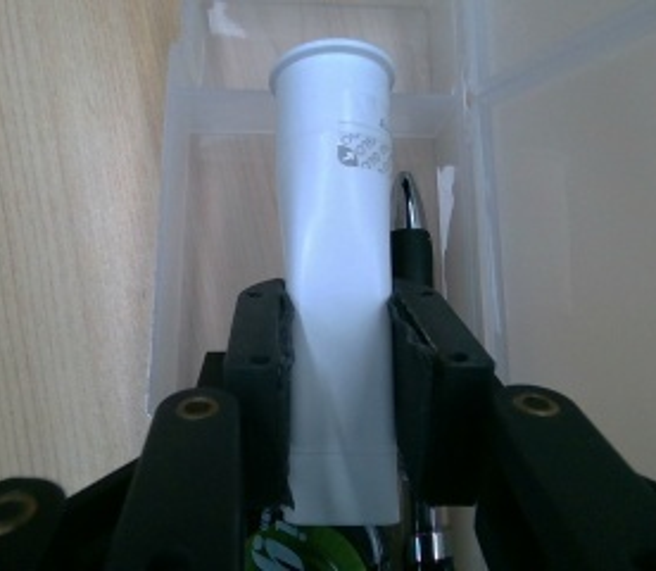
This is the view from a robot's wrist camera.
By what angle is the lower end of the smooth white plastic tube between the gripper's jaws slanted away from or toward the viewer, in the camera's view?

9° toward the viewer.

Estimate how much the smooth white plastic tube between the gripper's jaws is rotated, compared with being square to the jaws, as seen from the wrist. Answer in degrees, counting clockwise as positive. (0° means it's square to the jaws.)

-1

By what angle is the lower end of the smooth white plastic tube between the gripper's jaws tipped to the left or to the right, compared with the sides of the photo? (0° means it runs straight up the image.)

1° to the right.

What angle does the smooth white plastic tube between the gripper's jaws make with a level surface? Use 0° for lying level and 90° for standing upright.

4°.

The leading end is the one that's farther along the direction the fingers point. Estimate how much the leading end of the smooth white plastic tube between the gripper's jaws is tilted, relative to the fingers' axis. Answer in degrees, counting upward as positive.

65

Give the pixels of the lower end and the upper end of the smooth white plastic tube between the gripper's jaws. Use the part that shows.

(339,524) and (327,40)

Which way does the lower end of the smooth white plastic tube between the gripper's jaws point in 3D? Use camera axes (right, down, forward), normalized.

x=0.02, y=0.99, z=-0.12

